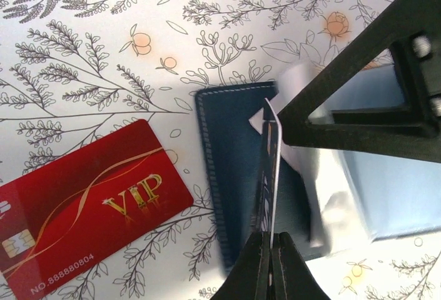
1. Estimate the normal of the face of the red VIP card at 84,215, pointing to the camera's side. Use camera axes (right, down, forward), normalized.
(0.07, -0.18, -0.98)
